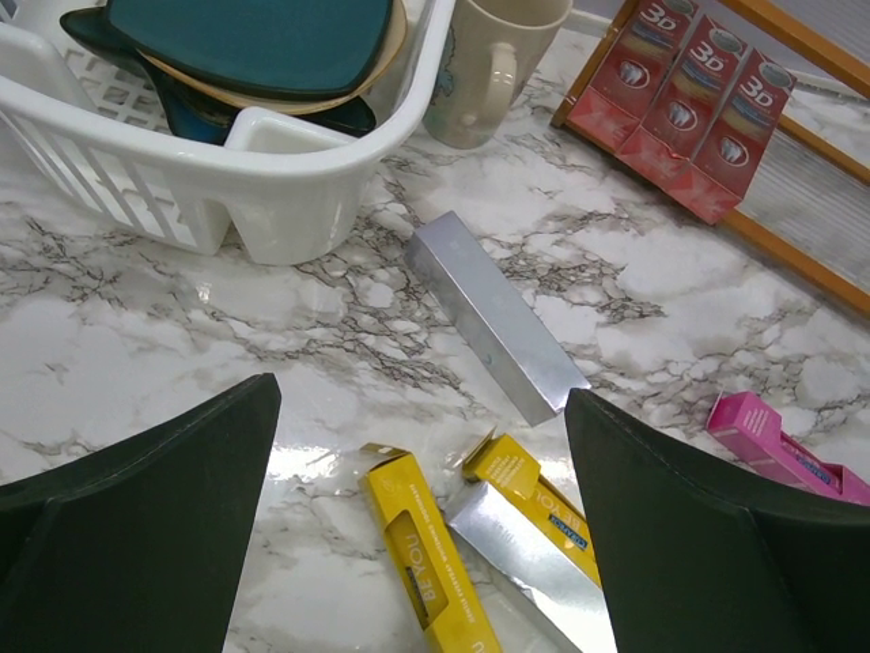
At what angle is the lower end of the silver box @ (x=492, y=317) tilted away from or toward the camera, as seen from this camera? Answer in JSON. {"direction": "toward", "degrees": 5}
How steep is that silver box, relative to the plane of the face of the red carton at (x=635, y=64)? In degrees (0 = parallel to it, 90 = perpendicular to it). 2°
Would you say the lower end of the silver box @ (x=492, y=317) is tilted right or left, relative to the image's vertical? right
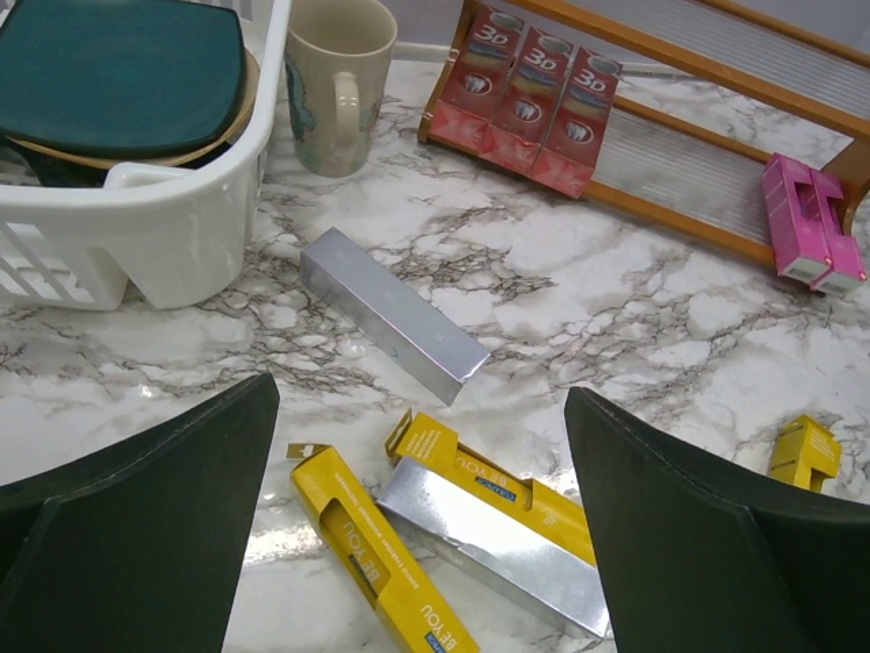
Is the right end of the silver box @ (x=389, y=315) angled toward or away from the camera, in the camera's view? toward
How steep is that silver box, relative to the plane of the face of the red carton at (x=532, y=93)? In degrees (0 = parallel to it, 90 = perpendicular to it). 2°
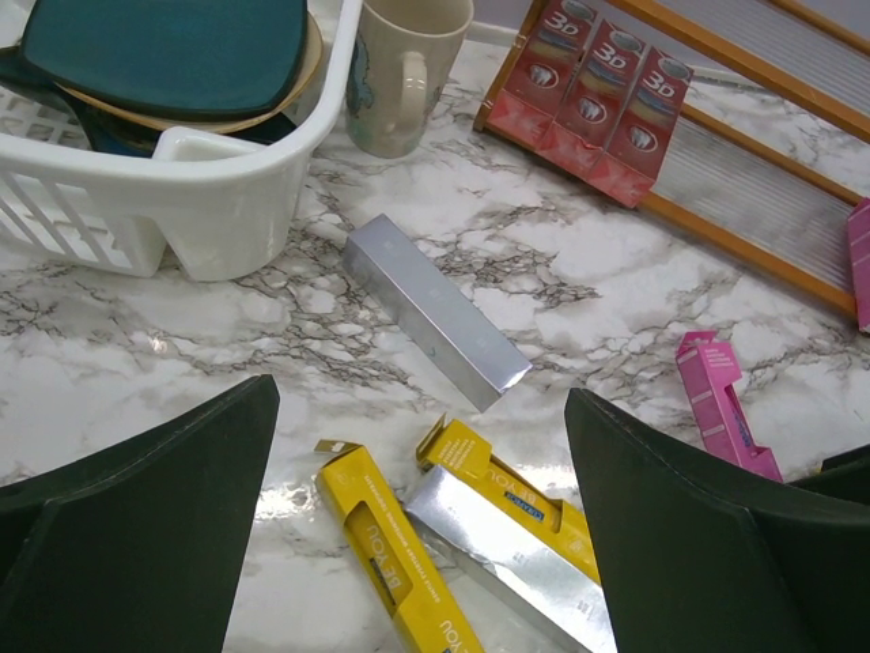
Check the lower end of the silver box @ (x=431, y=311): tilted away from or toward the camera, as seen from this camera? toward
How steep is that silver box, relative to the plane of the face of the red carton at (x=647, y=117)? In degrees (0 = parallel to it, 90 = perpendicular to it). 0°
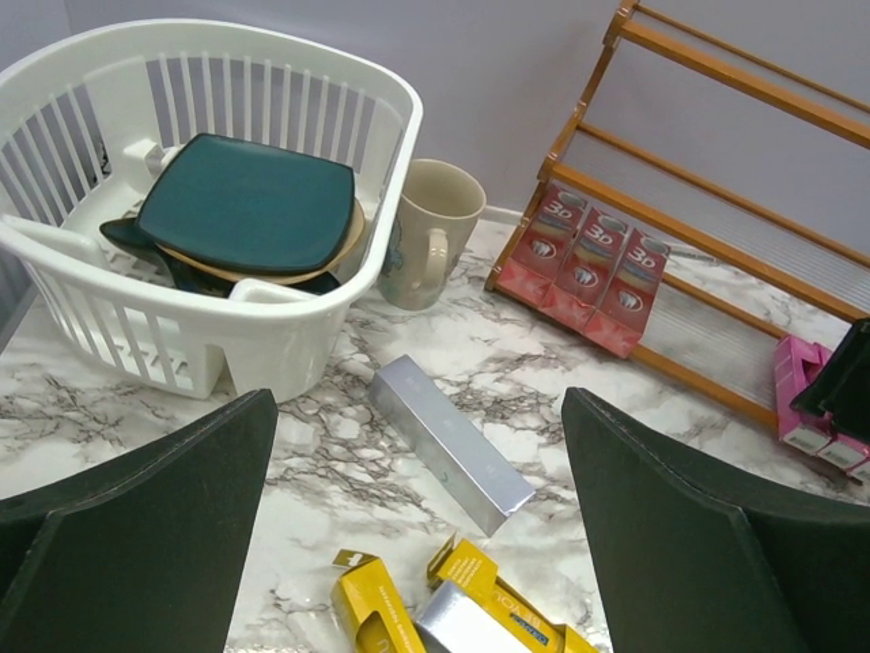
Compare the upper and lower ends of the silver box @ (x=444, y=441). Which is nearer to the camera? lower
